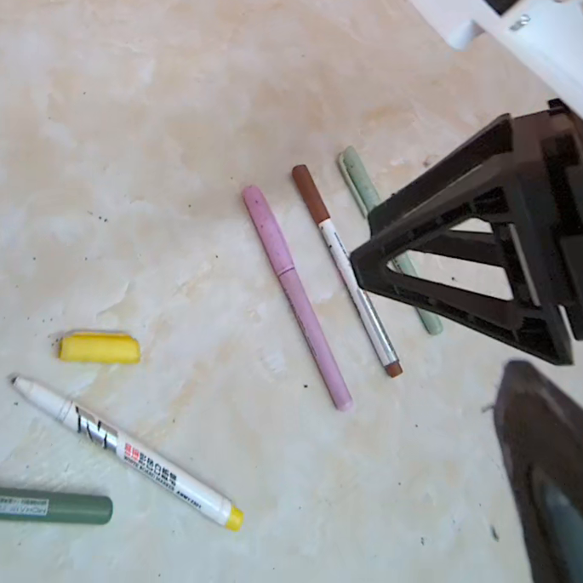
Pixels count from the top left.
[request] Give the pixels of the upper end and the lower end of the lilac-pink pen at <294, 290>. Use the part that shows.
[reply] <249, 185> and <346, 410>
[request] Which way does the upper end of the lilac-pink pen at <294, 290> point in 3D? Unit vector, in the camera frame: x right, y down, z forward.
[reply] (-0.42, -0.90, 0.05)
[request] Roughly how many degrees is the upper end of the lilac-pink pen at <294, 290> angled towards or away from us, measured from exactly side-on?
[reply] away by 3°
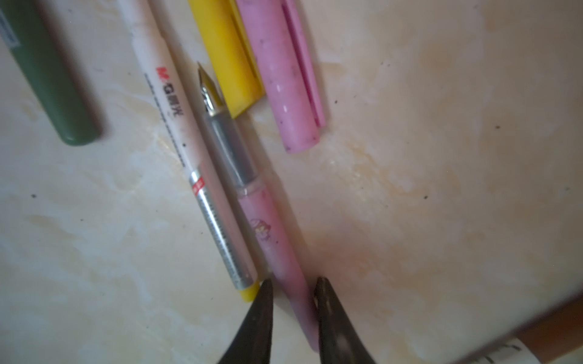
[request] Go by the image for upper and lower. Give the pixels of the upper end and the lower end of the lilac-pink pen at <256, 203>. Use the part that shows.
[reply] <195, 67> and <322, 347>
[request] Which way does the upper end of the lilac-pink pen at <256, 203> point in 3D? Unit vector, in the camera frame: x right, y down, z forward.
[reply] (-0.38, -0.89, -0.27)
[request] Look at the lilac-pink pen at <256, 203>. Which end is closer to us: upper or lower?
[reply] upper
